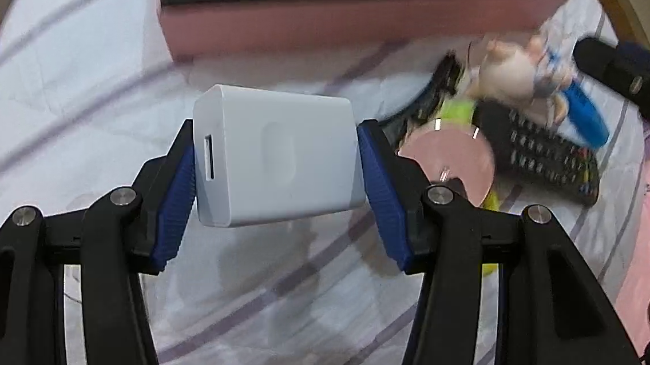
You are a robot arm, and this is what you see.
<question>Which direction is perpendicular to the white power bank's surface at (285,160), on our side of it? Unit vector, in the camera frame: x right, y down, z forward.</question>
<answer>[0.50, -0.01, -0.87]</answer>
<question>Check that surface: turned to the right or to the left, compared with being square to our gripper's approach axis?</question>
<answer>to the right</answer>
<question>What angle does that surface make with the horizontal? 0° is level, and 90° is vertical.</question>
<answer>18°</answer>
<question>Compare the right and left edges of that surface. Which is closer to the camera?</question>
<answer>the left edge</answer>
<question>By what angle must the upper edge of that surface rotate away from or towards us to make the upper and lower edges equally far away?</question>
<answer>turn it towards us by 3°</answer>
